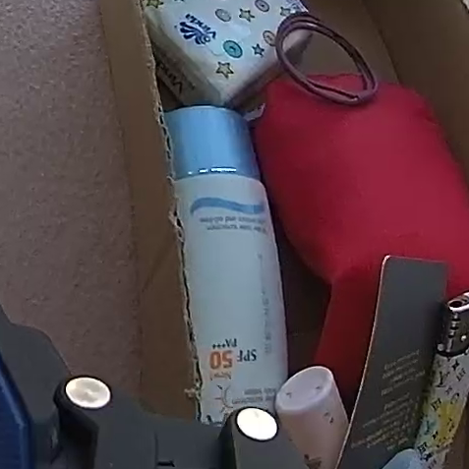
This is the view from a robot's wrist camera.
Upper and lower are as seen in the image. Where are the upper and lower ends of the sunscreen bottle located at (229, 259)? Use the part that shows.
(199, 101) and (238, 418)
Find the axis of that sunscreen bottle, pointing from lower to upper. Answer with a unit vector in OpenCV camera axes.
x=-0.18, y=-0.92, z=0.35
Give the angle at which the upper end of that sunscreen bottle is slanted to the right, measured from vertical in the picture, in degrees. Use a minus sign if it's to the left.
-7
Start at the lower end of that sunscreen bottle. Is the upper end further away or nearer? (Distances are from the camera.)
Further away.
